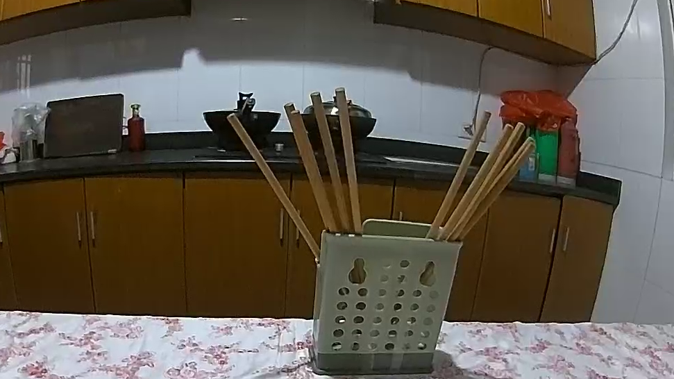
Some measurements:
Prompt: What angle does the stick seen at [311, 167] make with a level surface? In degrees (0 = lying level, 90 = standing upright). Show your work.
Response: Ends: upper [289, 103]; lower [332, 232]
Axis, lower to upper (right, down, forward): (-0.23, -0.84, -0.49)
Up: (0.08, -0.99, -0.11)
Result: 60 degrees

